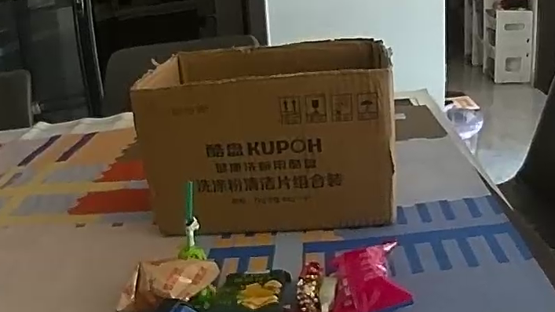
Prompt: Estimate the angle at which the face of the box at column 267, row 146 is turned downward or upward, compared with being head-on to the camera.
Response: Downward by 24 deg

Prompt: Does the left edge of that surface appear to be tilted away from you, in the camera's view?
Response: Yes

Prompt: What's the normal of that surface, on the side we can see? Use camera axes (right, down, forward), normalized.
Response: [-0.13, 0.42, -0.90]

